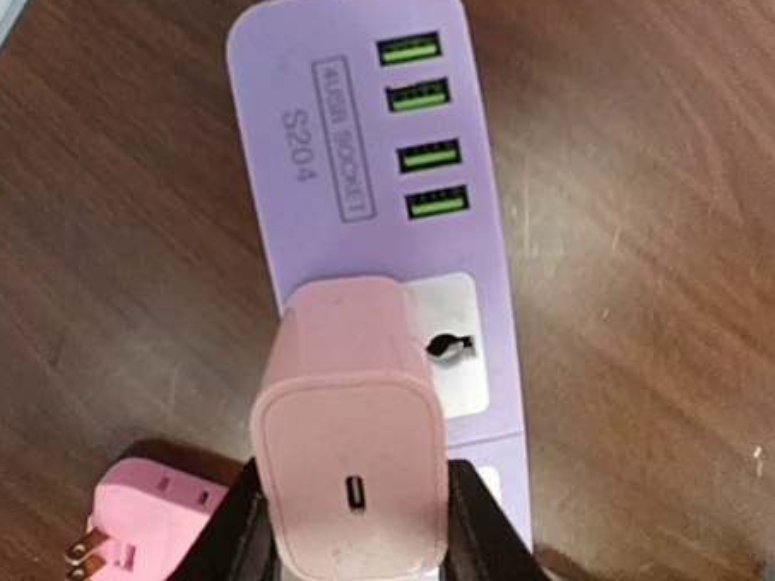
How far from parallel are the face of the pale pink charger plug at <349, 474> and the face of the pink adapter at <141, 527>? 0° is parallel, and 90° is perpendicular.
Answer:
3 degrees
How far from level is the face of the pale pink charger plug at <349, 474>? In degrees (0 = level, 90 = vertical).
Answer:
4 degrees
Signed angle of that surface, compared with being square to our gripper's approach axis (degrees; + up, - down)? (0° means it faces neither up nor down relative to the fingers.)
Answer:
17
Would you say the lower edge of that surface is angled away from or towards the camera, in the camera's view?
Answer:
away
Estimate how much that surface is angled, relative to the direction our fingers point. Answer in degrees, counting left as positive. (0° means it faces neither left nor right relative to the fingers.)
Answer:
-1
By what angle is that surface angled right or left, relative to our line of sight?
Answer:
0 degrees
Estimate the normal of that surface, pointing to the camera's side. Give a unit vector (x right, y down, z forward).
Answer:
x=0.07, y=0.29, z=-0.95
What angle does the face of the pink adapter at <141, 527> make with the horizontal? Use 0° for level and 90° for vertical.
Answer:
1 degree
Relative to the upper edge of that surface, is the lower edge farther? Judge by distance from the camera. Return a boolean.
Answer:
true
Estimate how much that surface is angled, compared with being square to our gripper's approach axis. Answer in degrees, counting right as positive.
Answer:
-2
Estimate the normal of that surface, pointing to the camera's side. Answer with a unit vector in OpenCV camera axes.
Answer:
x=0.01, y=0.30, z=-0.95
